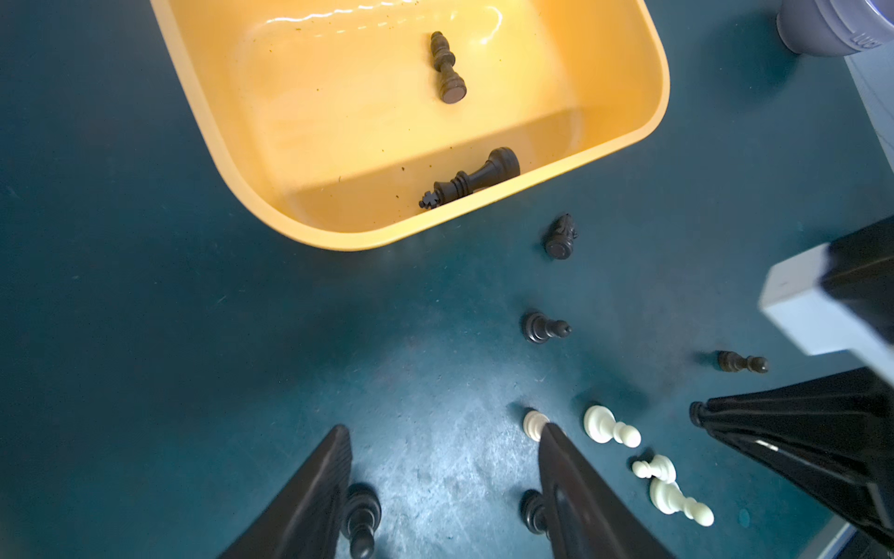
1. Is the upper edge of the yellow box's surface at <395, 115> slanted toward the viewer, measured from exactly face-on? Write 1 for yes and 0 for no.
0
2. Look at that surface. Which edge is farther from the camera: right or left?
right
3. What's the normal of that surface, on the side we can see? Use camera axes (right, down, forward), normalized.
[0.28, -0.13, -0.95]
